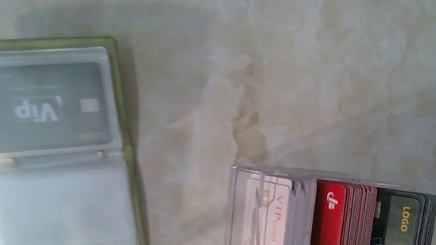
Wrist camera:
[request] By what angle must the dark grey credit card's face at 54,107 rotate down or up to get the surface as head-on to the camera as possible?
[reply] Turn it down by 5°.
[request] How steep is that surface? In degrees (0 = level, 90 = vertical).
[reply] 3°.
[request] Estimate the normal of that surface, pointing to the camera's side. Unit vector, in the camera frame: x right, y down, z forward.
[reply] x=0.03, y=-0.06, z=-1.00
